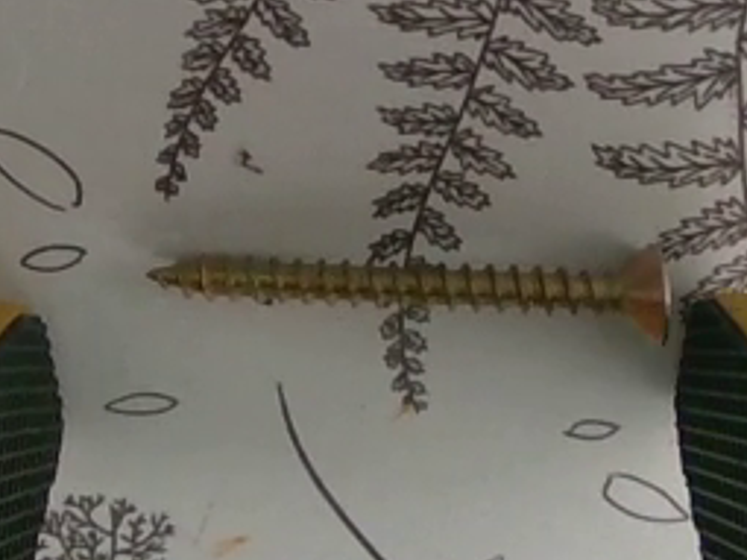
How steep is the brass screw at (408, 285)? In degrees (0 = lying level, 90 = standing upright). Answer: 0°.
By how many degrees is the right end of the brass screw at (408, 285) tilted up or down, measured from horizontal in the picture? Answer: Down by 2°.
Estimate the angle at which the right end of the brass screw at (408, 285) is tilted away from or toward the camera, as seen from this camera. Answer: Away by 5°.
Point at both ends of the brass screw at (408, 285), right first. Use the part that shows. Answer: (672, 294) and (150, 274)
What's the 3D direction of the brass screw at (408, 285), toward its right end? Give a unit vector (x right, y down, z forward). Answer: [1.00, 0.04, 0.06]
